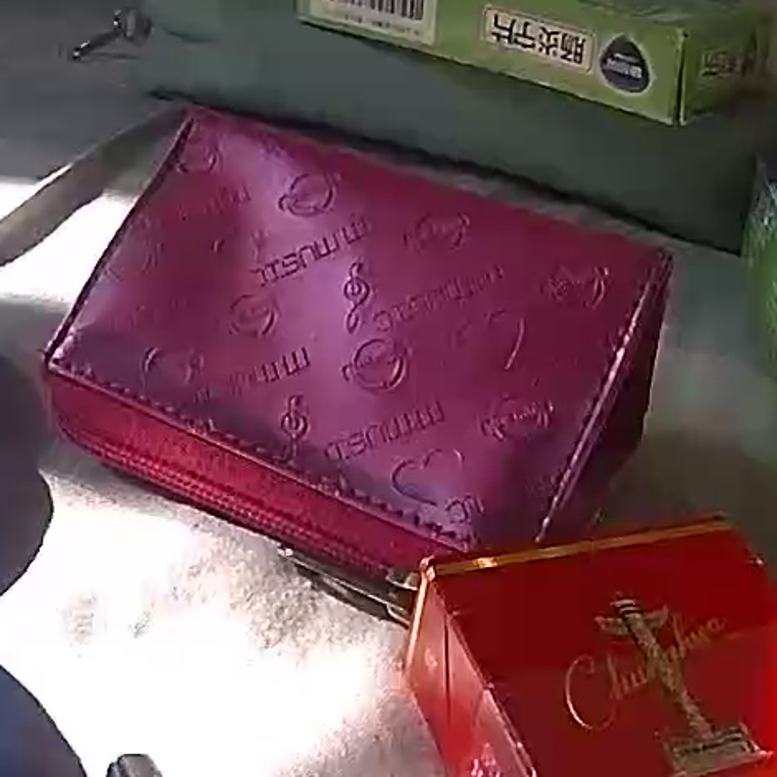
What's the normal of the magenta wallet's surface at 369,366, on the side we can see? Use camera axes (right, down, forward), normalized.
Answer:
x=-0.15, y=-0.44, z=-0.89
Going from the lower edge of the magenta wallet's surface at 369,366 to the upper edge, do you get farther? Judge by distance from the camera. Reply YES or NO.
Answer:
YES
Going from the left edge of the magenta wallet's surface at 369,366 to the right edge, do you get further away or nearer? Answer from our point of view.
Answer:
nearer
